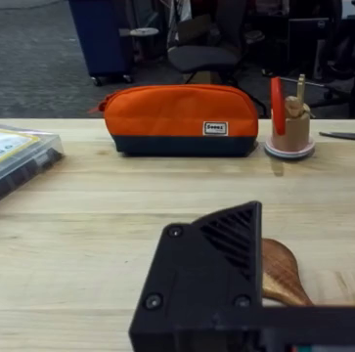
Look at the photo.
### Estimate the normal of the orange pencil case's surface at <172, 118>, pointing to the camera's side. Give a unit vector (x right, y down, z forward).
[-0.21, 0.24, -0.95]

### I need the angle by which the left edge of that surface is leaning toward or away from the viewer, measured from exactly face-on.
13° away from the viewer.

